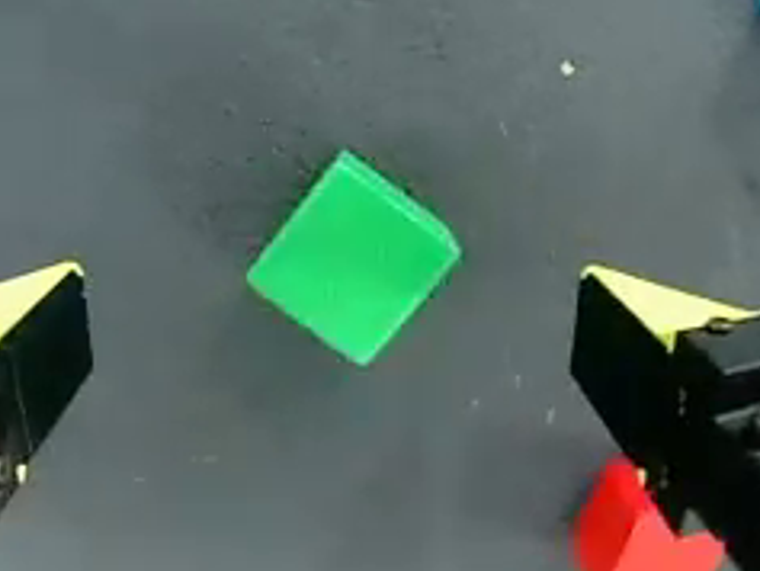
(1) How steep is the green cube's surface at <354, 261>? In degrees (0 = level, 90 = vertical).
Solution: 1 degree
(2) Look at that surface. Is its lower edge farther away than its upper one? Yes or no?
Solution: Yes
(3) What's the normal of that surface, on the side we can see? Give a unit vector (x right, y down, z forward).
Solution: x=0.00, y=0.28, z=-0.96
